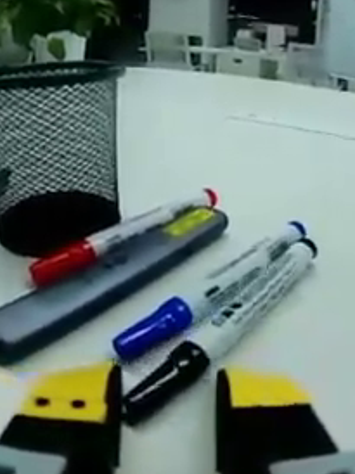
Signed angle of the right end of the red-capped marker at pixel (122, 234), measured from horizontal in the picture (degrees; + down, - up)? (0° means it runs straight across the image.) -25
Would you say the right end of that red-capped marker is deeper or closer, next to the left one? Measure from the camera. Deeper.
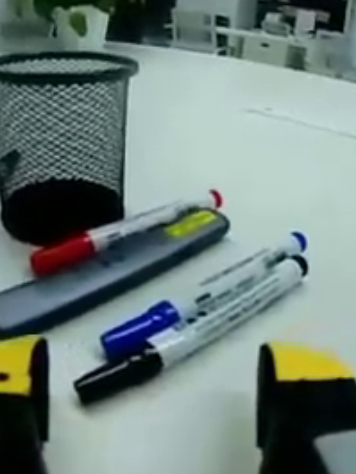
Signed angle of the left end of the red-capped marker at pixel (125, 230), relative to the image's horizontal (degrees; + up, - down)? -21
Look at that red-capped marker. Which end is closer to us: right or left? The left end.
